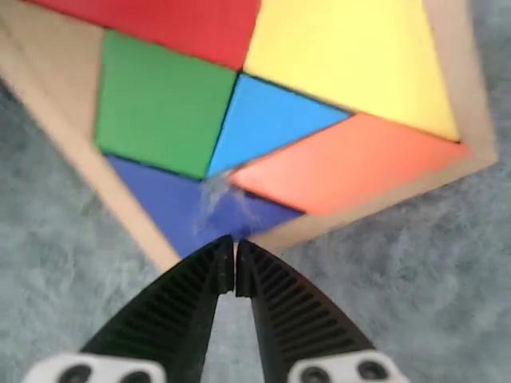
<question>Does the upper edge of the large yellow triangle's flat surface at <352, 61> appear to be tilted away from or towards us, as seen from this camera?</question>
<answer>towards</answer>
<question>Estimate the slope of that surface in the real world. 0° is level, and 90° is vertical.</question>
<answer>3 degrees</answer>
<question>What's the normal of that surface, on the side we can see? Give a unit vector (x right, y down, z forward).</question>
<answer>(0.01, 0.46, -0.89)</answer>
